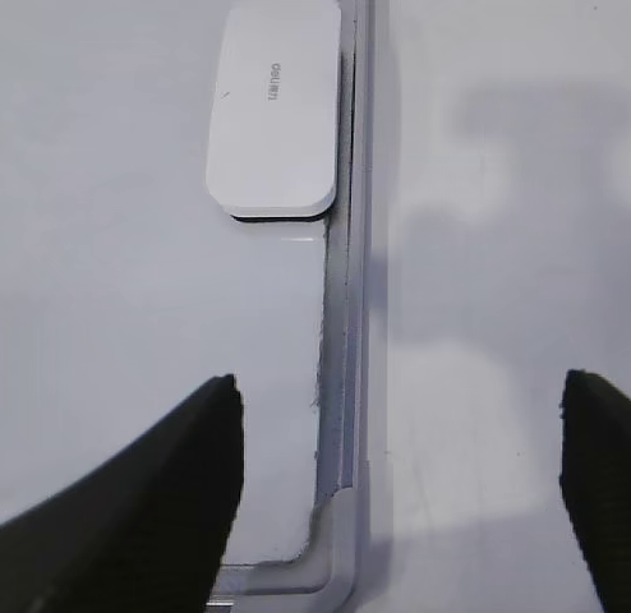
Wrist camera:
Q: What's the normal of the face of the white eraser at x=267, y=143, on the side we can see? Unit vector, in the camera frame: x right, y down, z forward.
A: [-0.15, -0.29, -0.94]
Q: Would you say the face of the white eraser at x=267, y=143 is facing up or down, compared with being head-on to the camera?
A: up
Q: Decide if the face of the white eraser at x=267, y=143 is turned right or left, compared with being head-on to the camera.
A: left
